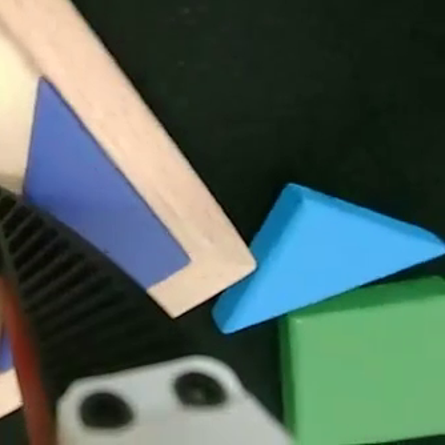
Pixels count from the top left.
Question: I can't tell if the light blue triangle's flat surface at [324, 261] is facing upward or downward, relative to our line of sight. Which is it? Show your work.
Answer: Normal (right, down, forward): x=0.28, y=0.54, z=-0.79
Result: Downward

